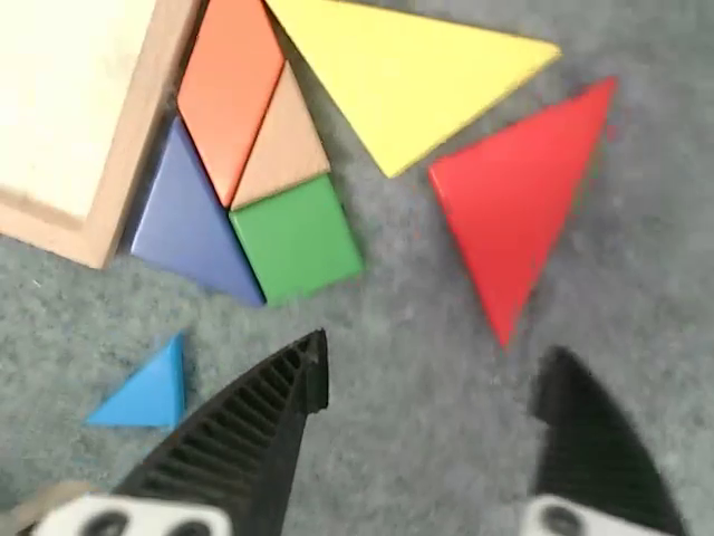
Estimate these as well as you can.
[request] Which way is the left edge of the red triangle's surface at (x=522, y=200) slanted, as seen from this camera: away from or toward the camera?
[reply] toward
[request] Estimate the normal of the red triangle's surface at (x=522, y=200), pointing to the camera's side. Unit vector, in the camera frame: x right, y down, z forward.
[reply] x=0.09, y=0.23, z=-0.97
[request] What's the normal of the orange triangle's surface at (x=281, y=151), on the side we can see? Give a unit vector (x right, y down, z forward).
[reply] x=0.13, y=0.15, z=-0.98
